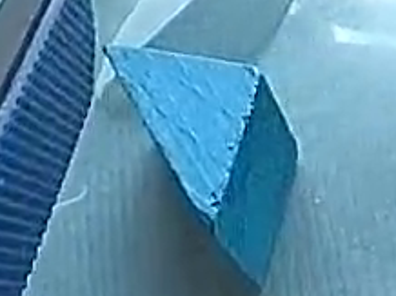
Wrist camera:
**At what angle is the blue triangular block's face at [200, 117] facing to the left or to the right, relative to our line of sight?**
15 degrees to the left

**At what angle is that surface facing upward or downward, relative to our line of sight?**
21 degrees upward

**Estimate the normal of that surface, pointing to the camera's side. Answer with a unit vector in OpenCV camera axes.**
[-0.25, -0.32, -0.91]

